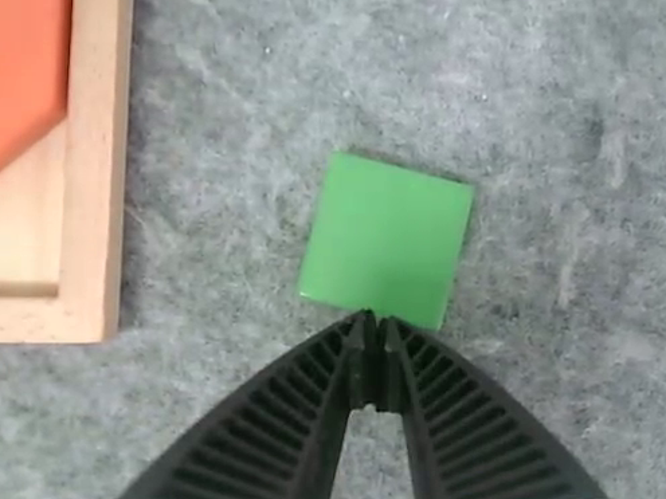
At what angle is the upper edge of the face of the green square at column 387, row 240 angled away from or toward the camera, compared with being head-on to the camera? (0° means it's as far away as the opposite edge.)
2 deg away.
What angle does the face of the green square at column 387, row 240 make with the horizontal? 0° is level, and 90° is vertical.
1 deg.
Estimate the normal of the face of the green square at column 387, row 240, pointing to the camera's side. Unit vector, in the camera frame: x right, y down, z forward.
x=0.02, y=-0.03, z=-1.00
